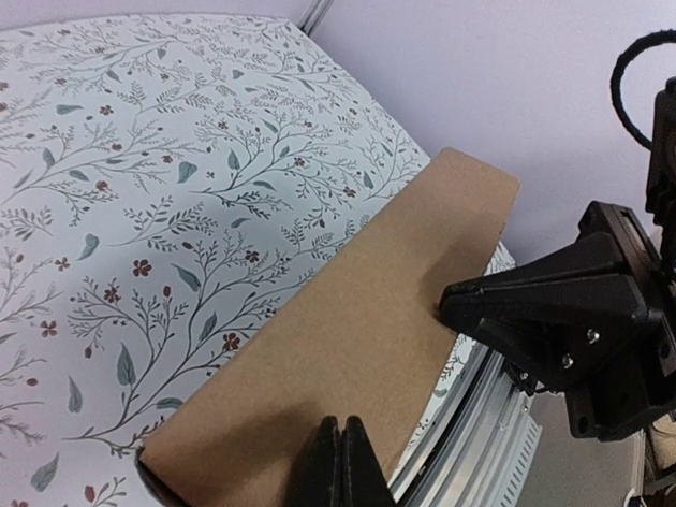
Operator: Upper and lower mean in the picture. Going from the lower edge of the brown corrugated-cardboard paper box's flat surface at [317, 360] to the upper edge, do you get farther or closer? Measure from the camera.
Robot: farther
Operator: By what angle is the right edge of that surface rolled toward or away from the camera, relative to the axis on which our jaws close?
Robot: away from the camera by 19 degrees
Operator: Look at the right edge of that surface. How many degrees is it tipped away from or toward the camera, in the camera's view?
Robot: away from the camera by 18 degrees
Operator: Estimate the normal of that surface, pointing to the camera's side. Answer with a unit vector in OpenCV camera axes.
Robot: (0.33, -0.62, -0.72)
